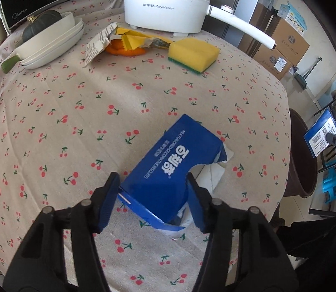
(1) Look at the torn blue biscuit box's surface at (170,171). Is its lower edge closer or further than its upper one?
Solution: Closer
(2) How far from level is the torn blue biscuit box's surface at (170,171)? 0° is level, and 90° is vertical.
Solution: 1 deg
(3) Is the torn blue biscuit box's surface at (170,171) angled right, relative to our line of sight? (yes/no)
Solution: Yes
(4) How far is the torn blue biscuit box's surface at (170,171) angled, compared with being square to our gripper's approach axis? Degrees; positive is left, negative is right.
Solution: -3
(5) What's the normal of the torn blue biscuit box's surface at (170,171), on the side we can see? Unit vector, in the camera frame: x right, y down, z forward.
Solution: (0.17, -0.36, -0.92)
